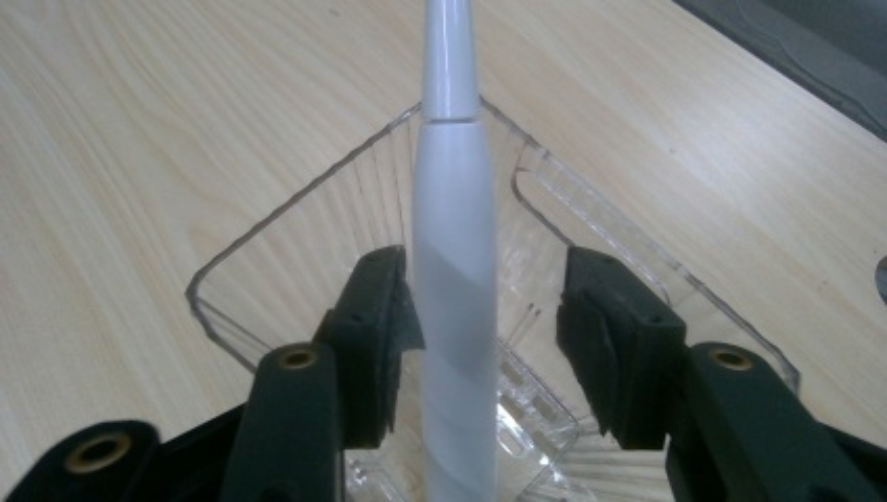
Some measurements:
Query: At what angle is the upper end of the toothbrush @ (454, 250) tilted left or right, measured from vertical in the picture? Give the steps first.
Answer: Ends: upper (446, 0); lower (462, 501)
Result: Left by 2 deg
